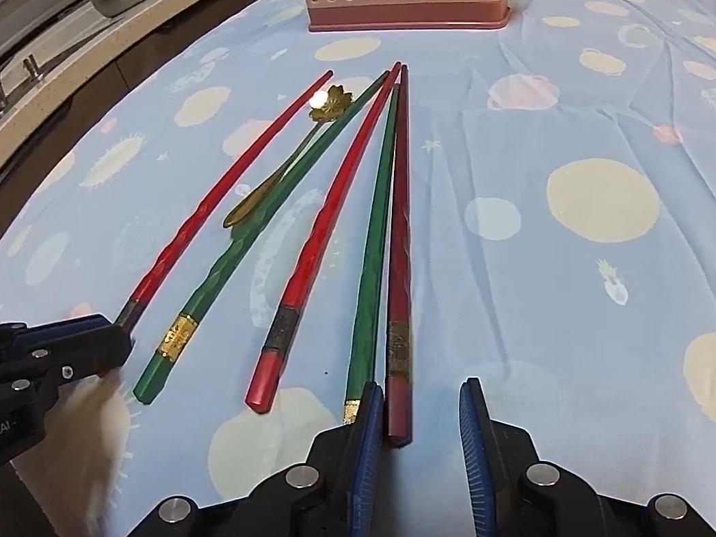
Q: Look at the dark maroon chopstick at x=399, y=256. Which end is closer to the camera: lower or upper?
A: lower
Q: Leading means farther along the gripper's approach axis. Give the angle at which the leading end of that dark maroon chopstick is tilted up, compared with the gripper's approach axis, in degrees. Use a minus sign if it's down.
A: 39
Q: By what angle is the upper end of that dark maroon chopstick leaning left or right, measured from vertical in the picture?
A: right by 1 degree
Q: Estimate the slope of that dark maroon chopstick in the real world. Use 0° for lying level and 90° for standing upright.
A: 1 degree
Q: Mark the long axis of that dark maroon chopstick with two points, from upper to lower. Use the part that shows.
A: x=403, y=67 and x=399, y=446
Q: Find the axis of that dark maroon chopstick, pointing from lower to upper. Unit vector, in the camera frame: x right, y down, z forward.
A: x=0.07, y=-0.77, z=0.63
